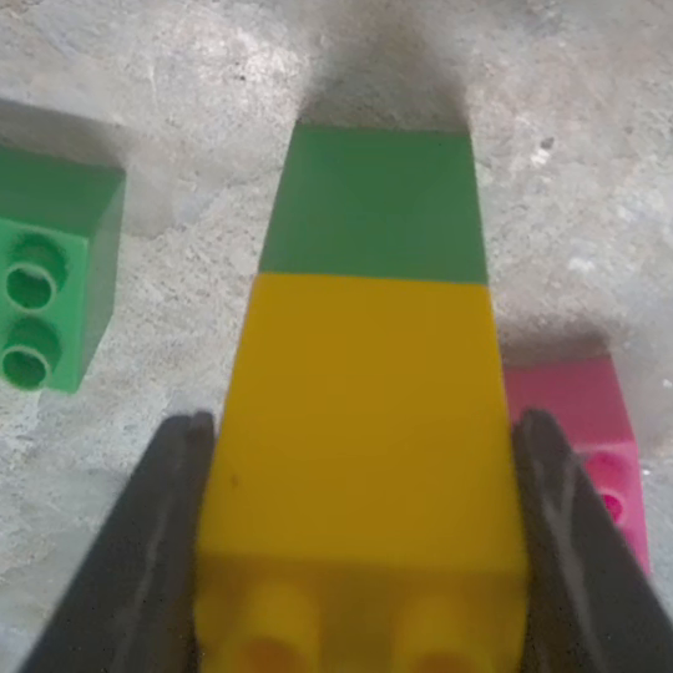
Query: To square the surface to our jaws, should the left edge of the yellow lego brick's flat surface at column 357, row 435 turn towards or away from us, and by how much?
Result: turn it away from us by 2°
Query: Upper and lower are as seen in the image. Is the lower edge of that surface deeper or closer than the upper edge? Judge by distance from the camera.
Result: closer
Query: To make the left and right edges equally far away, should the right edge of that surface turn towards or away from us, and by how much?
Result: turn it towards us by 3°
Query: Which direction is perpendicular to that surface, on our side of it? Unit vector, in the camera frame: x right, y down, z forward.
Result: (0.02, -0.77, -0.64)
